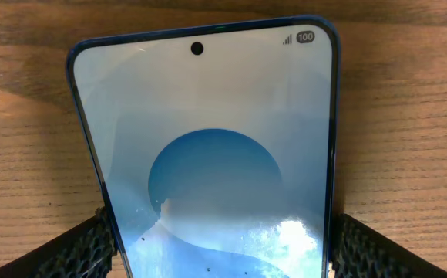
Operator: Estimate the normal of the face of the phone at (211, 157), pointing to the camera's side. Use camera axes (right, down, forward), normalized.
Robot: x=-0.02, y=0.31, z=-0.95
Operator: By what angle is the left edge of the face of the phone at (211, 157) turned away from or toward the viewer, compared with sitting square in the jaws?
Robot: 1 degree away from the viewer
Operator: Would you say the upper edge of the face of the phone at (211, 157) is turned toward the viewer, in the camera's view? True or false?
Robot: true
